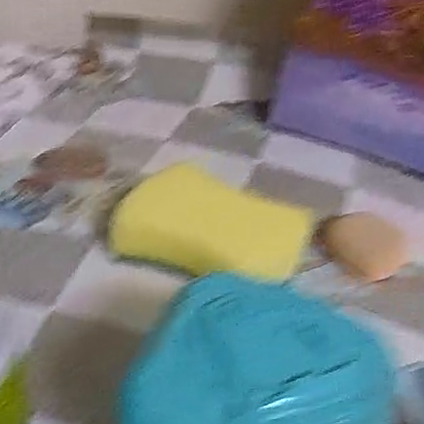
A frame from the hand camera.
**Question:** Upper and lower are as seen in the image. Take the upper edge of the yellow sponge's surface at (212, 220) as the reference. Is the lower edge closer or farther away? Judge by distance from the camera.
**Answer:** closer

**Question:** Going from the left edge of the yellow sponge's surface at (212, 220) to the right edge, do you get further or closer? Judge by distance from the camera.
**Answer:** further

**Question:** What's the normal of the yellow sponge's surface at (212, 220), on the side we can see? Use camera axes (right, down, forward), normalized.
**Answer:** [0.11, -0.76, -0.64]

